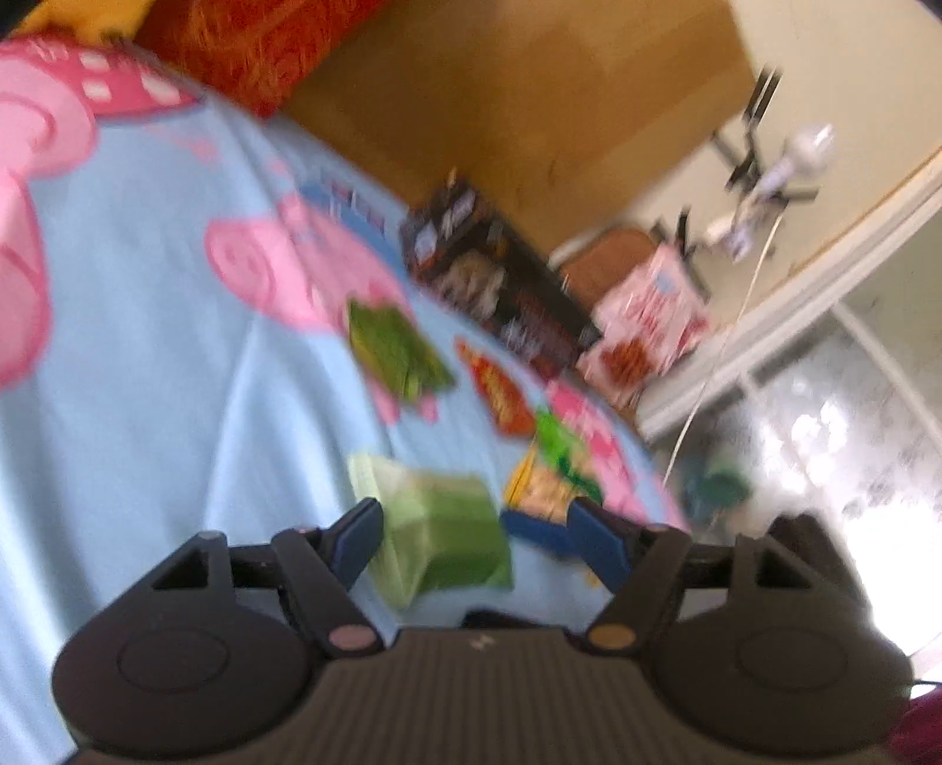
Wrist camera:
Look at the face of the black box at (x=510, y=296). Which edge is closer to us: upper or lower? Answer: the upper edge
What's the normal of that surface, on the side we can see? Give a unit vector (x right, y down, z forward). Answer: x=0.24, y=0.65, z=-0.72
